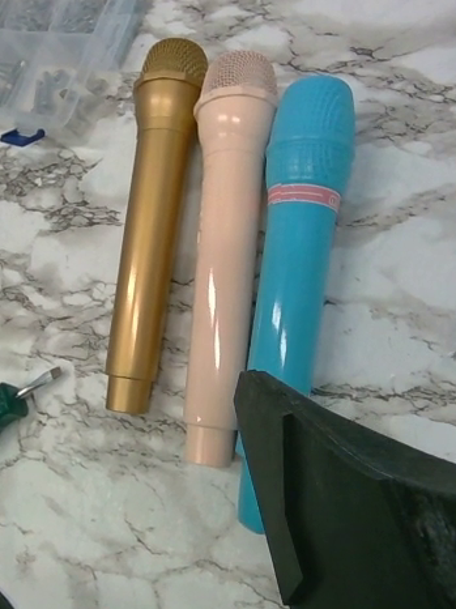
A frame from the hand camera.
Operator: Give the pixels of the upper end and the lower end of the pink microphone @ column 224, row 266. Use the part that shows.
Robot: column 242, row 51 and column 206, row 465
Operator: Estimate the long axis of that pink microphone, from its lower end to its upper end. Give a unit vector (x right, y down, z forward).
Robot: [0.08, -0.98, 0.16]
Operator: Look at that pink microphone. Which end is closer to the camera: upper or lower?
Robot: The lower end
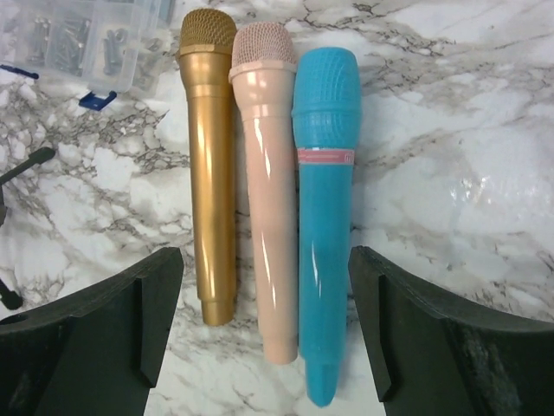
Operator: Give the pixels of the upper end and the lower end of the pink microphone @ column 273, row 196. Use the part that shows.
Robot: column 263, row 22 and column 283, row 363
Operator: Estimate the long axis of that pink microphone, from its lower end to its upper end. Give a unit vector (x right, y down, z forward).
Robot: [-0.06, -0.99, -0.09]
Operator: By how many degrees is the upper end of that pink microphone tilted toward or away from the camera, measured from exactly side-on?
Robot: 4° toward the camera
